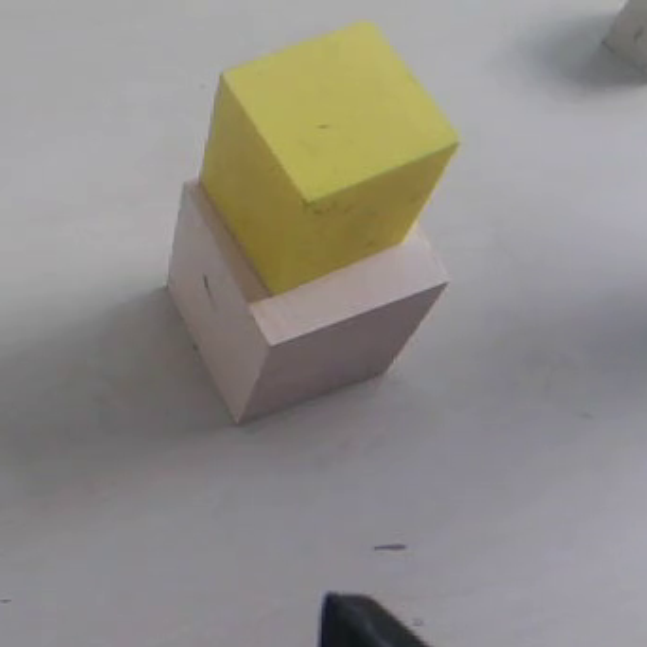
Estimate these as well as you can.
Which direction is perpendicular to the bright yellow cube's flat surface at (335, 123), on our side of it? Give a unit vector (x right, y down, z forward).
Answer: [0.24, -0.47, -0.85]
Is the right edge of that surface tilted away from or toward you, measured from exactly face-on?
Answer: Away from me
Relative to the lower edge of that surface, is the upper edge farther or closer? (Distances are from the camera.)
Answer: Farther
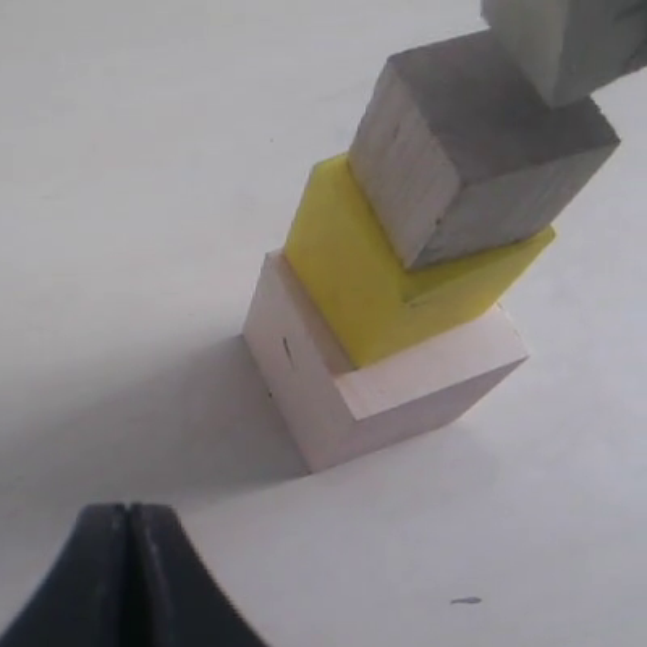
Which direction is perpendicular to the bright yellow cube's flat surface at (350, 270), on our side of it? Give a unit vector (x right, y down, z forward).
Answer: [-0.83, 0.37, -0.41]
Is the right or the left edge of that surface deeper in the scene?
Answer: The left edge
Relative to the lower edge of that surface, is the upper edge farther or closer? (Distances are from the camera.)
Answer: Closer
